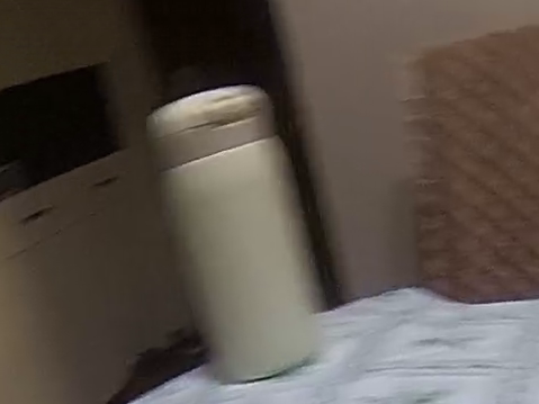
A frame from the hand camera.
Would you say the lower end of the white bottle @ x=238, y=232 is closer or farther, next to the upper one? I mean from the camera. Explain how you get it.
Ends: lower x=271, y=375; upper x=208, y=90
Axis, upper to lower (right, down, forward): [0.22, 0.97, 0.12]
Result: Farther
